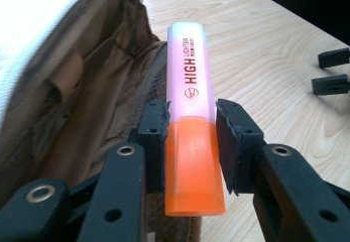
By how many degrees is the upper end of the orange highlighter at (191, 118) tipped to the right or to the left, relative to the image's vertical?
3 degrees left
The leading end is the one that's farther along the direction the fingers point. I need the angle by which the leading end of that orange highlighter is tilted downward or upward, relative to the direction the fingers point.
45 degrees up
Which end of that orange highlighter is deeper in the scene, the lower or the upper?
Upper
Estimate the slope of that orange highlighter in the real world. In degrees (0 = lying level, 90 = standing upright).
10 degrees
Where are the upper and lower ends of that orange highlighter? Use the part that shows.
(186, 21) and (196, 215)
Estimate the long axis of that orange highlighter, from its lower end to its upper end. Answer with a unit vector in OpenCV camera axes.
(-0.01, -0.89, 0.45)
